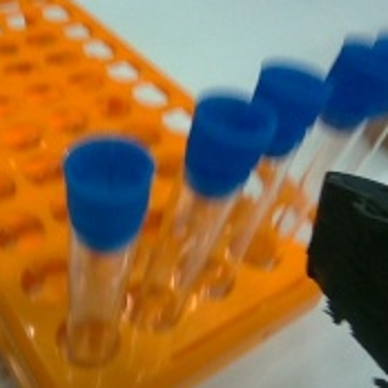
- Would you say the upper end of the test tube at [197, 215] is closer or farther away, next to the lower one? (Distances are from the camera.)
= Closer.
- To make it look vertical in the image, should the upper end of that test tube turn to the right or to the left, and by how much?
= Turn it to the left by 22 deg.
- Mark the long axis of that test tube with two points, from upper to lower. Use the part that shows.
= [242, 99] and [151, 330]
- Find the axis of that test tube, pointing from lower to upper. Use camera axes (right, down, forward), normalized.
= (0.23, -0.63, -0.74)
